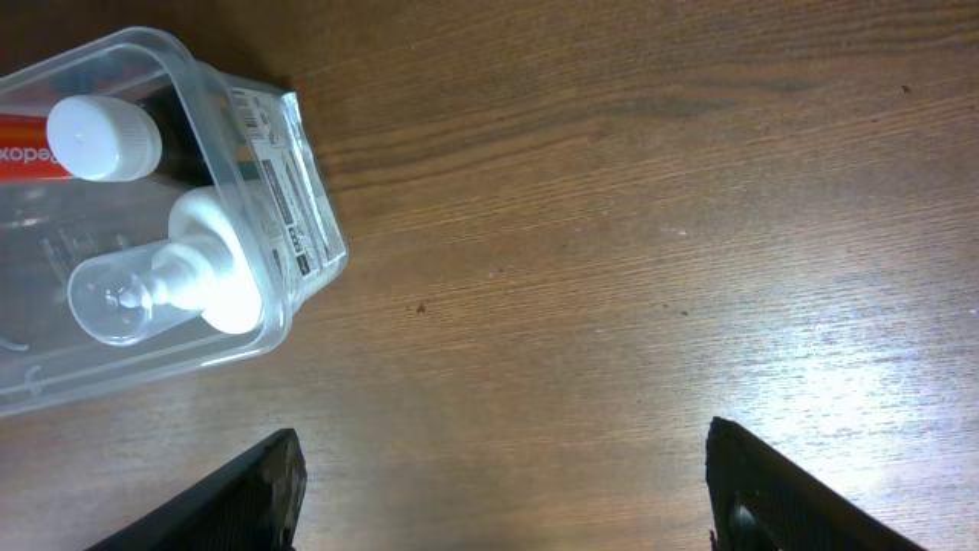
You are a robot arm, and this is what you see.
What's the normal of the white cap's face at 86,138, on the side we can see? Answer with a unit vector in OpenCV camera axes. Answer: x=-0.07, y=0.26, z=-0.96
